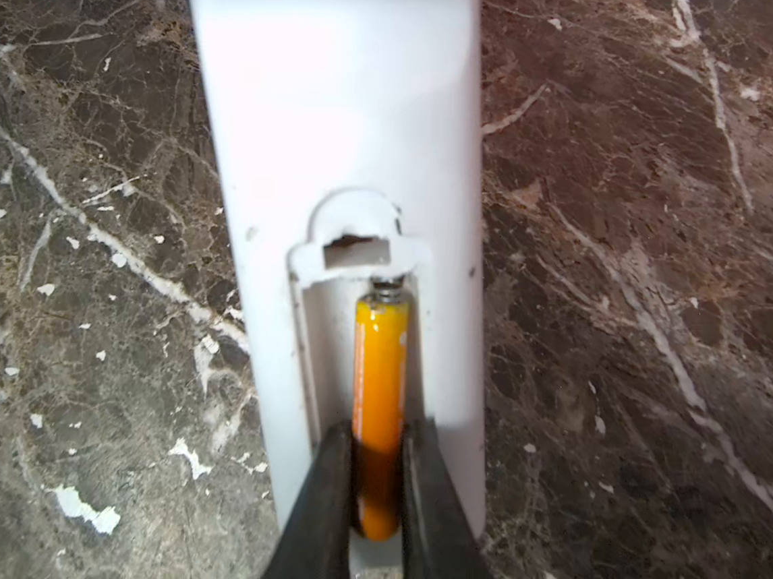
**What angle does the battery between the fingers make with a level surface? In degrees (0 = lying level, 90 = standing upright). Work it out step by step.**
Ends: upper (382,276); lower (373,540)
Axis, lower to upper (right, down, forward): [0.04, -0.93, -0.36]
Up: [-0.06, -0.22, -0.97]
Result: 33 degrees

